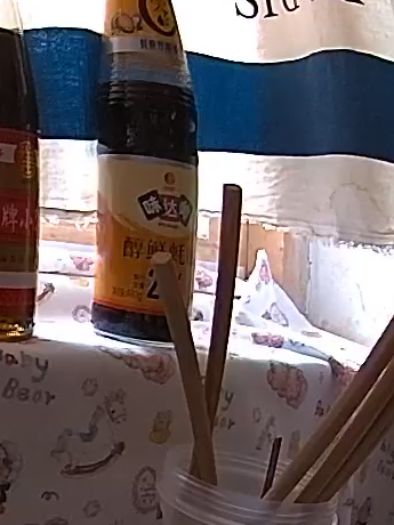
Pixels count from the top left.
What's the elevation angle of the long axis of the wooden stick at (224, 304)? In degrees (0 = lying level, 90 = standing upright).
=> 66 degrees.
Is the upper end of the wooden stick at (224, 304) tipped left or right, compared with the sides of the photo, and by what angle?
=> 6 degrees right.
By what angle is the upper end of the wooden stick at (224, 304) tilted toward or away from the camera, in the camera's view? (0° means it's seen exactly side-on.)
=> 27 degrees toward.
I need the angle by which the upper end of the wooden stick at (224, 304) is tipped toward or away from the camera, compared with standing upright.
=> 24 degrees toward.
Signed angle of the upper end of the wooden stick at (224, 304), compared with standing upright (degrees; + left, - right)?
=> -2
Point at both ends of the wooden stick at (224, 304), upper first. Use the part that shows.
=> (231, 183) and (207, 424)
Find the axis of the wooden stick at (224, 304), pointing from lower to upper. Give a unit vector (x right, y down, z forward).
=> x=0.09, y=-0.92, z=-0.39
